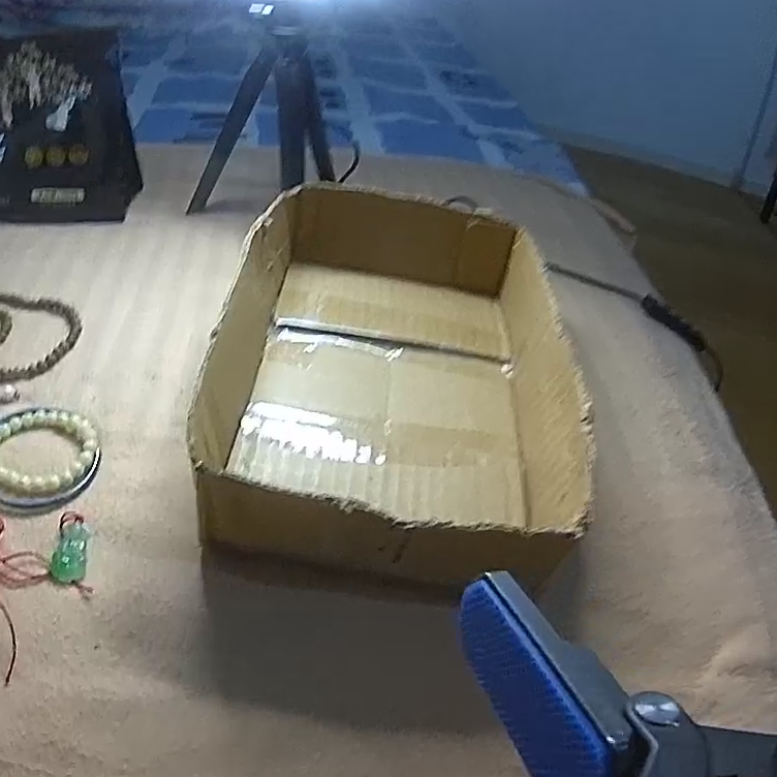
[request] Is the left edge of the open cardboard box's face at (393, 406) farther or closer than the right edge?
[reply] Closer.
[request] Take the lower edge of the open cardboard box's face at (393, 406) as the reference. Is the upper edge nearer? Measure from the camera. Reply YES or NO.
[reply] NO
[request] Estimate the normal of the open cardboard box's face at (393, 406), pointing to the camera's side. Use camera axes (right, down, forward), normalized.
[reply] x=0.18, y=-0.72, z=-0.67
